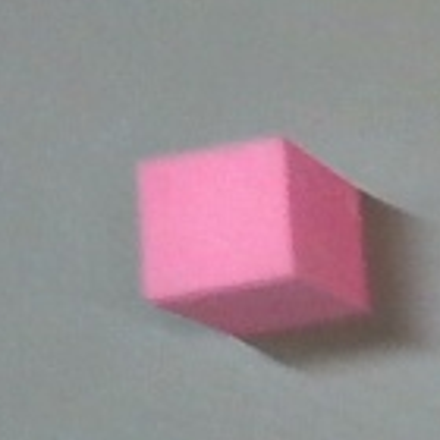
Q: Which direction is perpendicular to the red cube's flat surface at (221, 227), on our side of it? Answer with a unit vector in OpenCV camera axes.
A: [-0.54, -0.30, -0.79]
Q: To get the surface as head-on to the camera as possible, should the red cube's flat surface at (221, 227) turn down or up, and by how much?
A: turn it 21° down
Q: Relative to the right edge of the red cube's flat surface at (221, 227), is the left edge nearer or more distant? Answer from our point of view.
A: more distant
